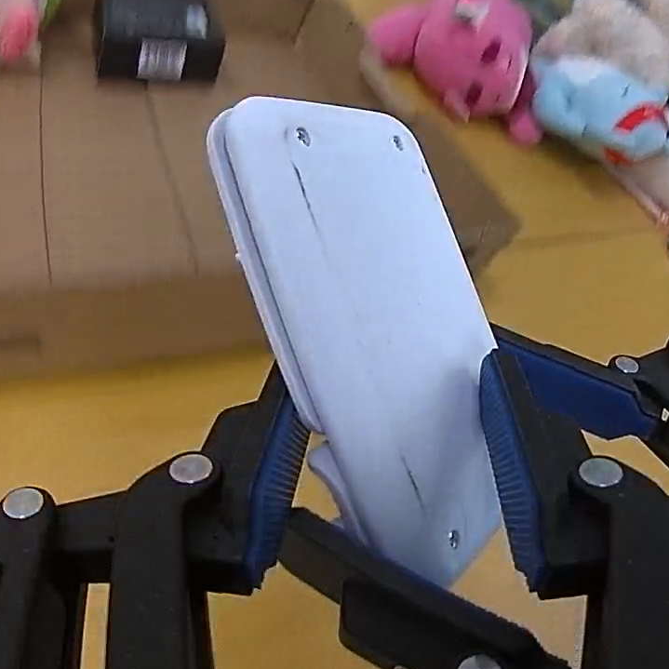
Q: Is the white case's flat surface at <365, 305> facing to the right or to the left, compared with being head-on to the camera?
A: right
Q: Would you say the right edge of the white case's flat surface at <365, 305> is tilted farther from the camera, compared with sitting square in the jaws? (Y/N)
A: Y
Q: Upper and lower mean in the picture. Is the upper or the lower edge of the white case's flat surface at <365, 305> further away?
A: upper
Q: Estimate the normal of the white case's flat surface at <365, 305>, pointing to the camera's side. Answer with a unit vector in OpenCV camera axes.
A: (0.64, -0.16, -0.75)
